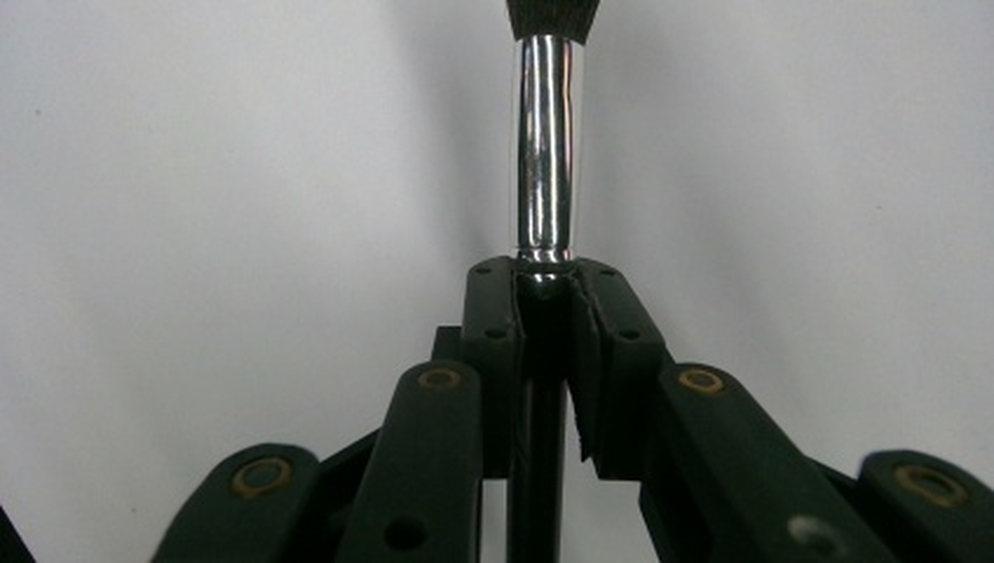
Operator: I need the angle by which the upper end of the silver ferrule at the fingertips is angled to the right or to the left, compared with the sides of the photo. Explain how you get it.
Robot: Ends: upper x=550, y=36; lower x=541, y=280
Result: 2 degrees to the right.
